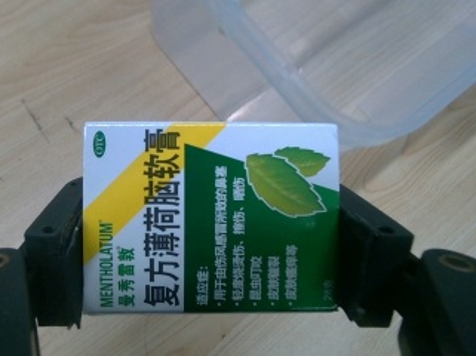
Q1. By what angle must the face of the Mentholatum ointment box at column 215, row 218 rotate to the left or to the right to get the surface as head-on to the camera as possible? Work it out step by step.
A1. Normal (right, down, forward): x=0.21, y=-0.01, z=-0.98
Result: Turn it left by 8°

